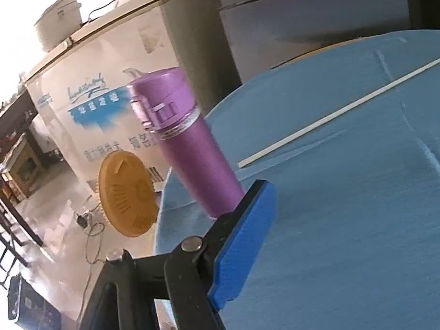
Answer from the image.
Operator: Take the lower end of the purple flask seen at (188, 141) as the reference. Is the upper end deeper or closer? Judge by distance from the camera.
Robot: Closer.
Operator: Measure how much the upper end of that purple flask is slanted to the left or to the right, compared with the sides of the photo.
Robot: 30° to the left.
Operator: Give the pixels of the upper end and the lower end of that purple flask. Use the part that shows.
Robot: (151, 68) and (232, 210)
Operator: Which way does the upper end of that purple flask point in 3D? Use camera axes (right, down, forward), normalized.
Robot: (-0.44, -0.72, -0.54)
